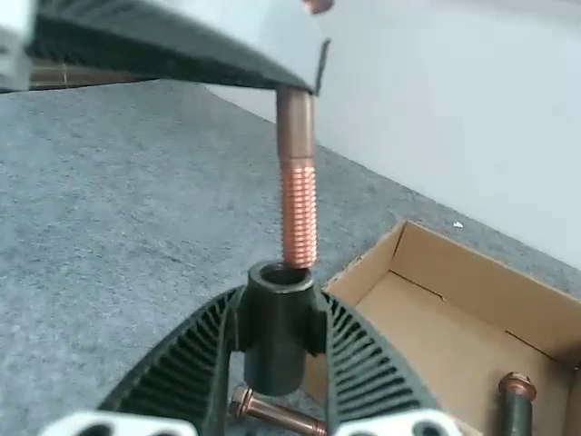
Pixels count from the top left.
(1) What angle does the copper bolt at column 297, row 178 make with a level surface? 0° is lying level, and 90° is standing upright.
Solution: 68 degrees
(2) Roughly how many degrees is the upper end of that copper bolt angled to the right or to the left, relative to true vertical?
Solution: 13 degrees left
